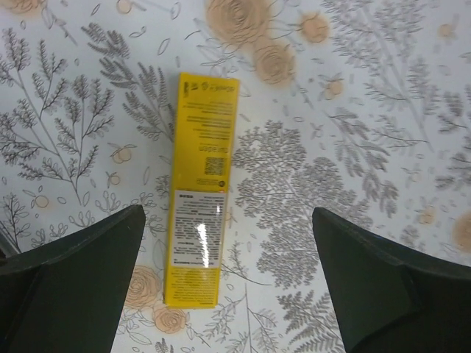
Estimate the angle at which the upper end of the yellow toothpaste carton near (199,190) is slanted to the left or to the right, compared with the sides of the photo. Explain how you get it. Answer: Ends: upper (208,75); lower (190,308)
Result: 4 degrees right.
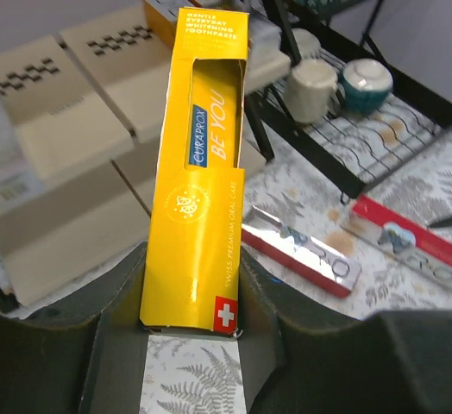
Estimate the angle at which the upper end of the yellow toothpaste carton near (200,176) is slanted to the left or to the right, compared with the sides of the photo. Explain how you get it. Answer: Ends: upper (215,9); lower (186,329)
Result: 5 degrees right.
